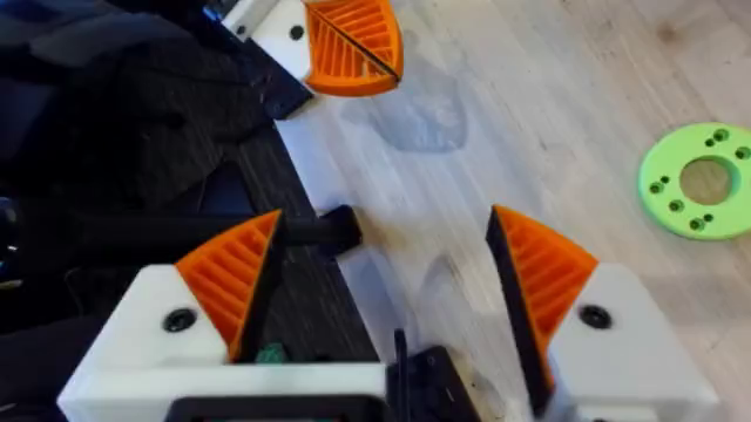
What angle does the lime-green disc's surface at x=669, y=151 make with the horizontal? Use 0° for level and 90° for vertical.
1 degree
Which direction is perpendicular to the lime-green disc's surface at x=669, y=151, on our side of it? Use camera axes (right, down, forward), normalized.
[-0.41, -0.06, -0.91]
